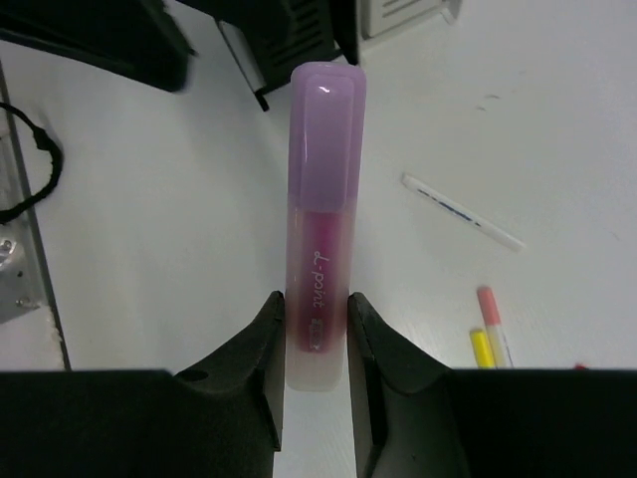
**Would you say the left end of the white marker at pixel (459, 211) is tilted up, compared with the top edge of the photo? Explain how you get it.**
Ends: left (401, 177); right (523, 249)
Result: yes

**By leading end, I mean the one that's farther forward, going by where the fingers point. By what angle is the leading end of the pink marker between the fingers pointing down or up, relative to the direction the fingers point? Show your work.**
Ends: upper (328, 63); lower (312, 390)
Axis, lower to upper (right, down, forward): [0.05, -0.94, -0.34]
Fingers: [0.00, -0.75, 0.67]
Result: up by 61°

